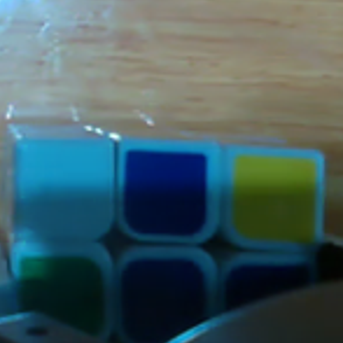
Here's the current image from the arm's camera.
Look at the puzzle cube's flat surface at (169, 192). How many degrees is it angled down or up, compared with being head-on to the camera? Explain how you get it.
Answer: Normal (right, down, forward): [0.19, -0.02, -0.98]
Result: 0°
